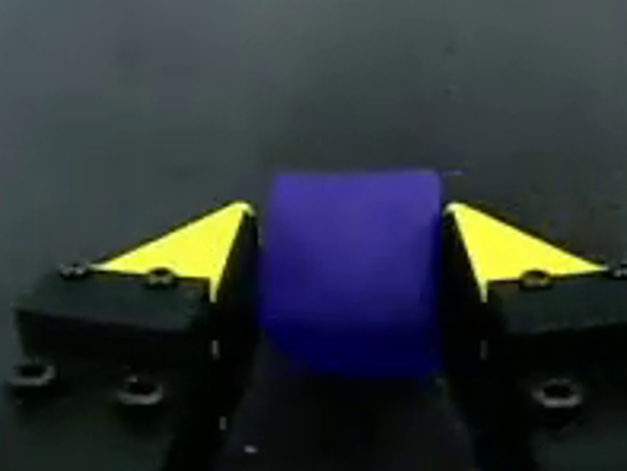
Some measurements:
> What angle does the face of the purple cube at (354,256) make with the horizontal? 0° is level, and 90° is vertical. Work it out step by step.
Normal (right, down, forward): x=-0.17, y=-0.33, z=-0.93
Up: x=-0.23, y=-0.45, z=-0.86
Result: 9°
